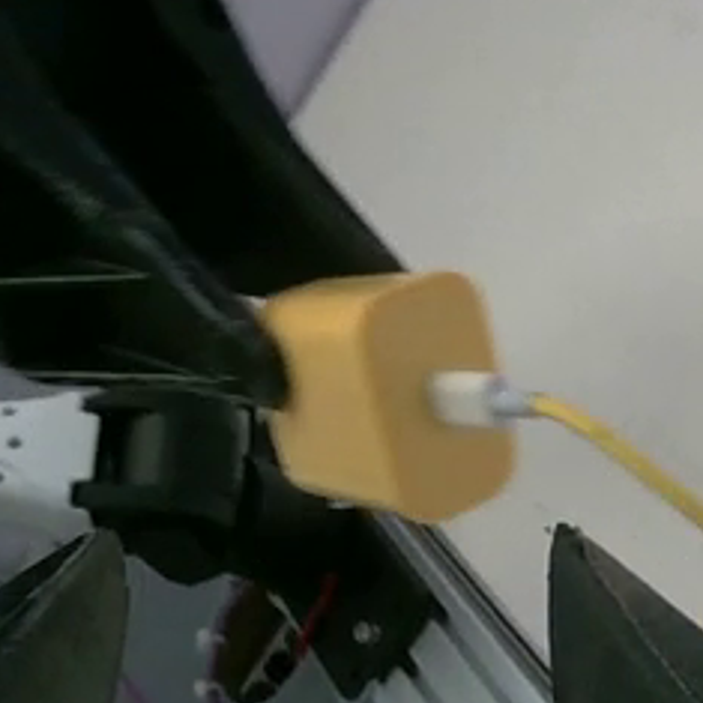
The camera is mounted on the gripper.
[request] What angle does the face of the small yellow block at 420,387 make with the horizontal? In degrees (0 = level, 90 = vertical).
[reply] 80 deg.
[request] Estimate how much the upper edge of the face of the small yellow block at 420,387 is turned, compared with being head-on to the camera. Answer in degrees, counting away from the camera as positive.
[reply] -3
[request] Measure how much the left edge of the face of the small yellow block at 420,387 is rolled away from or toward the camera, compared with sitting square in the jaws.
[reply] 29 deg toward.
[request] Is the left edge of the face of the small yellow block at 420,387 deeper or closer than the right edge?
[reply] Closer.
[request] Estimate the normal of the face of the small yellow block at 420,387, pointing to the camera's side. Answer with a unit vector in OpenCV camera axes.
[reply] [0.45, 0.02, -0.89]
